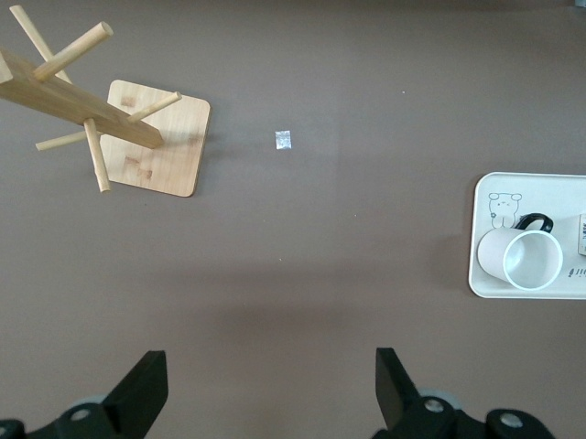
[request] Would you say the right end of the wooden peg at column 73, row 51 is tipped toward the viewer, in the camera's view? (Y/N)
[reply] Y
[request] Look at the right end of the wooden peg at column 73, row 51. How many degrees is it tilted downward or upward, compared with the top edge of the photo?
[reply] Up by 35 deg
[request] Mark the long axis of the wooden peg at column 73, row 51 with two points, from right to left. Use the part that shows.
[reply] column 109, row 26 and column 36, row 78
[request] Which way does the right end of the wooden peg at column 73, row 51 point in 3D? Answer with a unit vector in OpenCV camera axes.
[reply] (0.88, -0.31, -0.35)
